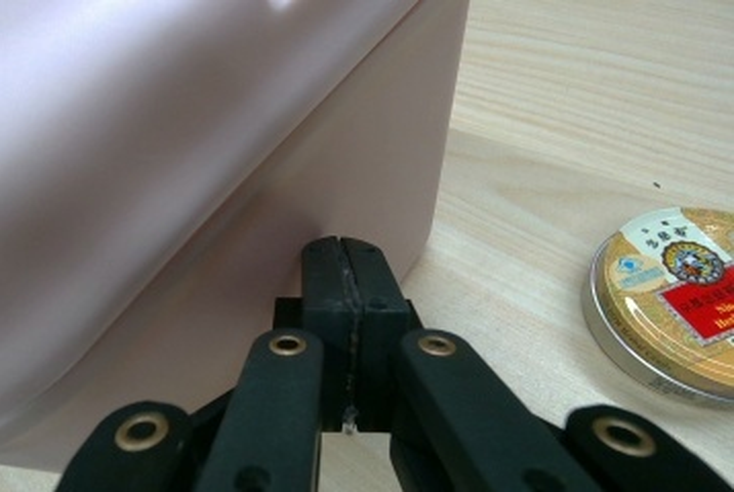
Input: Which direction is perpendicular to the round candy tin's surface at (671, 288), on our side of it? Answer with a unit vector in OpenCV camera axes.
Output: (-0.03, -0.54, -0.84)
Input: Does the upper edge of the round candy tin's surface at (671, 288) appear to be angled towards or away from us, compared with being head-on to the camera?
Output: away
